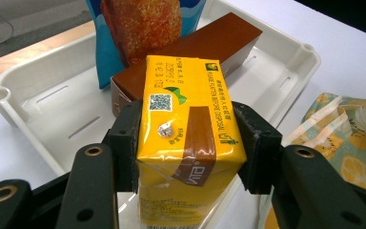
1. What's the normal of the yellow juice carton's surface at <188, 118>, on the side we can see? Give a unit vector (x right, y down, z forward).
(0.13, -0.66, -0.74)
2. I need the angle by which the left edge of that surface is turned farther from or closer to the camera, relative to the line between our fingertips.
Closer to the camera by 4 deg
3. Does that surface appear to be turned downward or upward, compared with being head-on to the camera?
Upward
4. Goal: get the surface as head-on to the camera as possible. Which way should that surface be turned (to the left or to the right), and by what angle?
Turn it to the left by 11 deg
